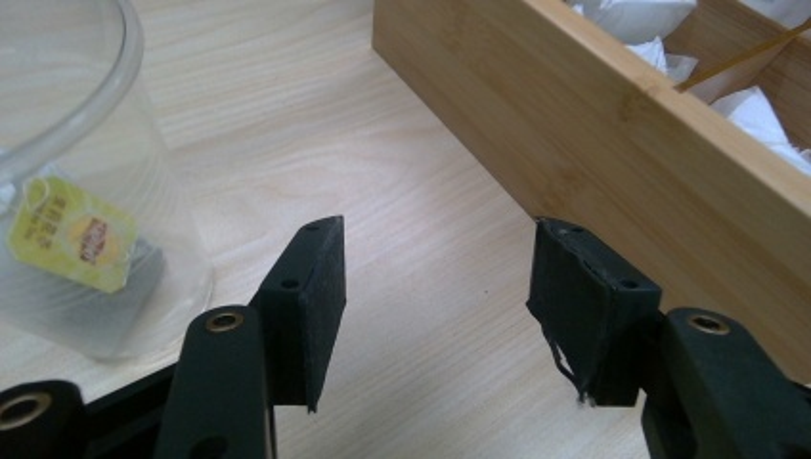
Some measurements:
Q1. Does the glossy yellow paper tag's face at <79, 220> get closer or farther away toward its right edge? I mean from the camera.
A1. farther away

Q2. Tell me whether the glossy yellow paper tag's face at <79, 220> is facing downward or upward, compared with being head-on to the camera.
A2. down

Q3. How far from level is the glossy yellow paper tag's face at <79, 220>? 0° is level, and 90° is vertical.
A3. 84°

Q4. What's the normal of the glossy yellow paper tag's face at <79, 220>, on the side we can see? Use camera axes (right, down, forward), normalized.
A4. x=0.79, y=0.59, z=-0.16

